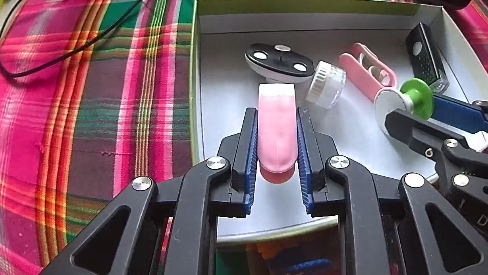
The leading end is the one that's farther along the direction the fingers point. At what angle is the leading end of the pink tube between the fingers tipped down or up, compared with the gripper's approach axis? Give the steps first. Ends: upper <277, 83>; lower <278, 183>
Axis, lower to upper (right, down, forward): x=0.05, y=-0.95, z=0.30
Fingers: x=0.11, y=-0.58, z=0.81
Result: up by 37 deg
